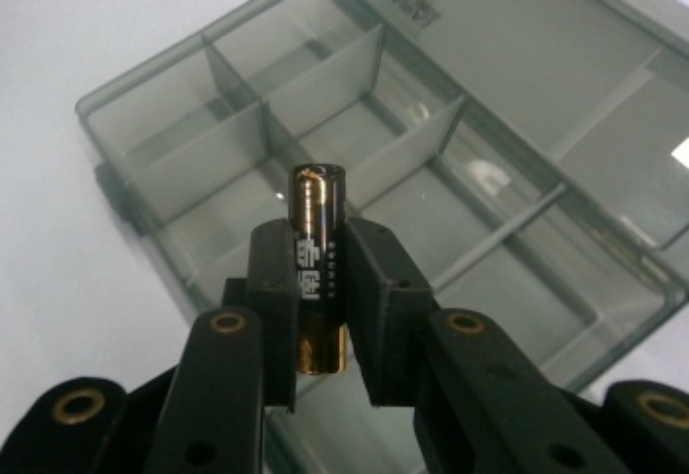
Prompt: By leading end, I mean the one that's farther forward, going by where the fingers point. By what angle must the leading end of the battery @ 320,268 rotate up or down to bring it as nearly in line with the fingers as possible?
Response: turn it 73 degrees down

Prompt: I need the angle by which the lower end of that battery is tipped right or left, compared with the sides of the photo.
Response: 2 degrees right

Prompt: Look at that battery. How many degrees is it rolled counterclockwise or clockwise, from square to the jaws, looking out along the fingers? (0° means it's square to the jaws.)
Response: 2 degrees counterclockwise

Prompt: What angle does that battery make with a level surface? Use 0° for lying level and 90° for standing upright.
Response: 22 degrees

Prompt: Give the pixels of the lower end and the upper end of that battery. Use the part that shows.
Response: 324,374 and 317,165

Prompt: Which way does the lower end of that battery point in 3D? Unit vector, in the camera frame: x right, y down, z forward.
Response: [0.03, 1.00, 0.02]

